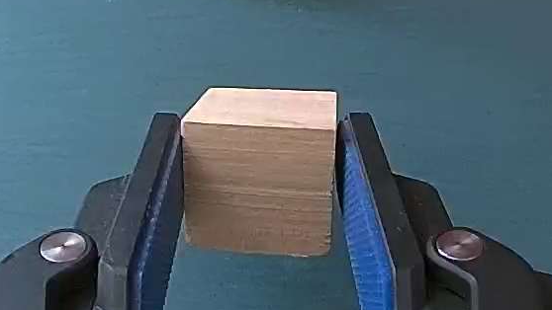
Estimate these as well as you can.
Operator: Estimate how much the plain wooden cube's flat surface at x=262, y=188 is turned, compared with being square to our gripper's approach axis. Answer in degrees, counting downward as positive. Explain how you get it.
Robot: Normal (right, down, forward): x=-0.11, y=0.49, z=-0.87
Fingers: x=-0.02, y=-0.53, z=0.84
Result: -3
